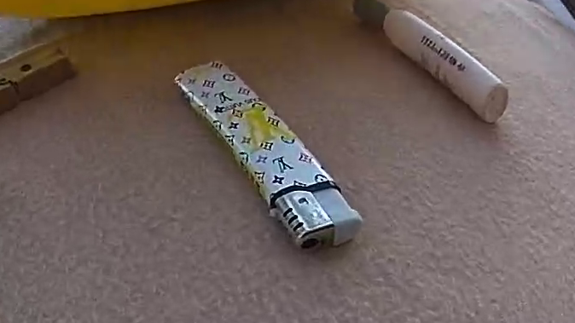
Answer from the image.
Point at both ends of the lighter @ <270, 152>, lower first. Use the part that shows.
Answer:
<340, 248> and <188, 65>
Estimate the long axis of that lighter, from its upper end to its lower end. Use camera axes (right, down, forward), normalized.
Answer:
[0.50, 0.63, -0.59]
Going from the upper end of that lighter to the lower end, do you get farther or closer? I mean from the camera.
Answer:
Closer
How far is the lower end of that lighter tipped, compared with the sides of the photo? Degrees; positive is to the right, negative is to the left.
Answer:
40
